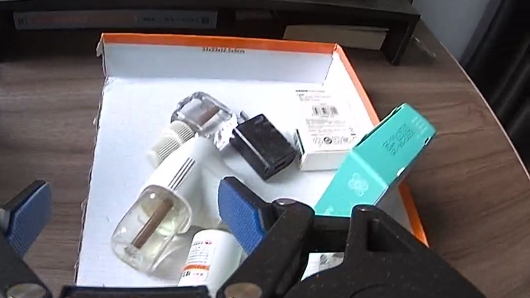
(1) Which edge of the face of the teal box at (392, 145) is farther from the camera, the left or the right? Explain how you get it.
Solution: Normal (right, down, forward): (0.28, -0.60, -0.75)
Result: the right edge
